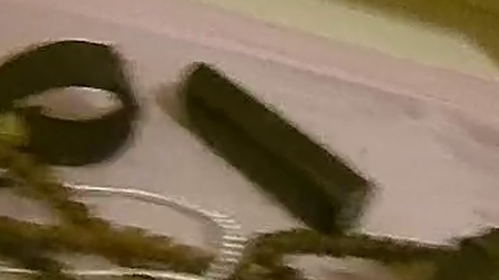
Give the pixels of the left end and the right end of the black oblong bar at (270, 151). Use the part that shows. (180, 79) and (359, 223)
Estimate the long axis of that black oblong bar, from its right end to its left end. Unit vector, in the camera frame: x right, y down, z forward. x=-0.70, y=-0.57, z=0.42
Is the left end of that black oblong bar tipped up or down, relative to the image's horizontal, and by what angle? up by 39 deg
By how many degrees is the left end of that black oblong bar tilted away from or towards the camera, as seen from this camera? away by 24 deg
